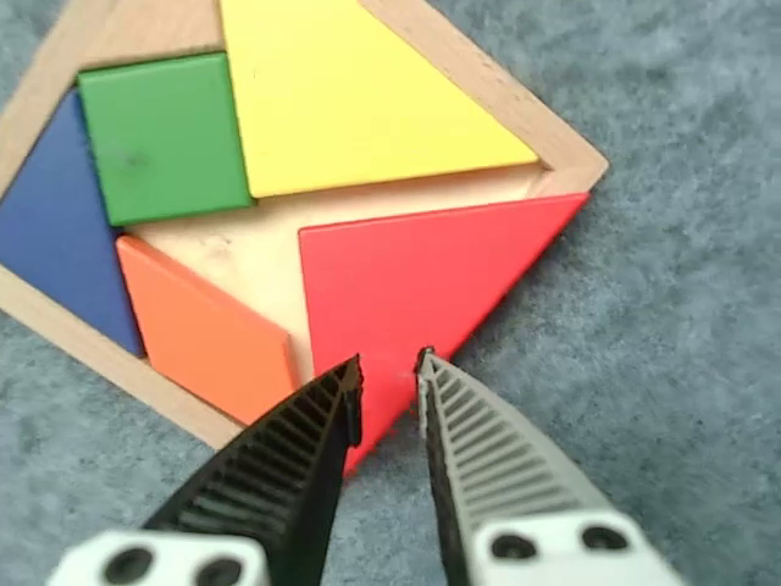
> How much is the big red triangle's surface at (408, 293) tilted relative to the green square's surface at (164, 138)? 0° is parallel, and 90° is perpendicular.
4 degrees
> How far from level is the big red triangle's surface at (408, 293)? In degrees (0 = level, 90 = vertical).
4 degrees
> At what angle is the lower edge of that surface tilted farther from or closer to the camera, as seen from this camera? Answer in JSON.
{"direction": "farther", "degrees": 16}
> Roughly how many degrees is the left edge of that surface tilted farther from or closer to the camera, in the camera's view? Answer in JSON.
{"direction": "farther", "degrees": 4}
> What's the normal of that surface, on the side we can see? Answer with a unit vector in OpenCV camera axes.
[-0.10, 0.28, -0.95]
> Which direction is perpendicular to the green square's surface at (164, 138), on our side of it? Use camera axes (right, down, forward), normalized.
[-0.04, 0.25, -0.97]
